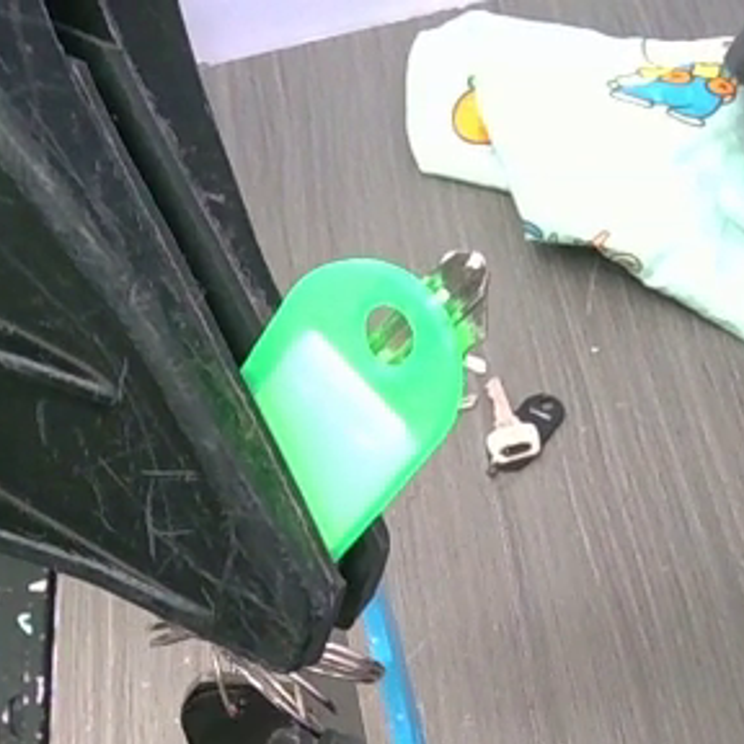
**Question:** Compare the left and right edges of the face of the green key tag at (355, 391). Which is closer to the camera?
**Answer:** right

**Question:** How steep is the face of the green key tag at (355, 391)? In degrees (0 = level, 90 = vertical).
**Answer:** 54°

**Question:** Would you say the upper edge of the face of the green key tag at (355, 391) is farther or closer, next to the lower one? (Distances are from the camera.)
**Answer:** closer

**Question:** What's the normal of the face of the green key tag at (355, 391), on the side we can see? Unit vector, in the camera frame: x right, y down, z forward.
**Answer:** [-0.46, 0.22, -0.86]

